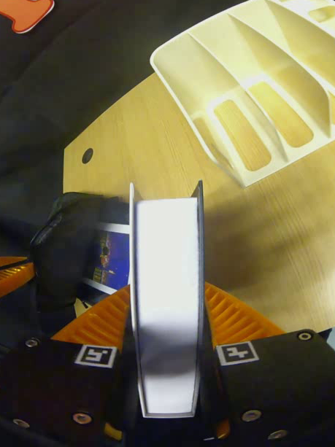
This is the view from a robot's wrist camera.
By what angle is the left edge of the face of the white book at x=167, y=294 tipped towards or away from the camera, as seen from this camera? away from the camera by 3°
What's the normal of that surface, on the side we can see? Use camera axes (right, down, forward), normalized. (-0.06, -0.17, -0.98)
